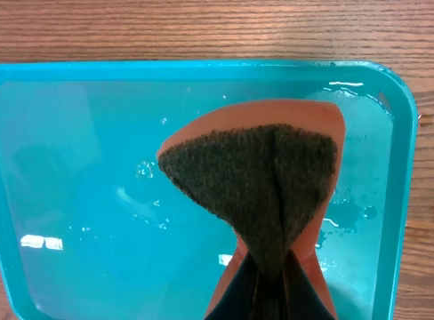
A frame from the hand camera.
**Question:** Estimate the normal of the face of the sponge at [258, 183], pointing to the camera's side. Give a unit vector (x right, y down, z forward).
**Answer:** (-0.17, 0.07, -0.98)

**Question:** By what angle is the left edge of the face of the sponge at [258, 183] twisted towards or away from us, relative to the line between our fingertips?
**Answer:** 1° towards

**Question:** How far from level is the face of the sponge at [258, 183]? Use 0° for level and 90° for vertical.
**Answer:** 13°

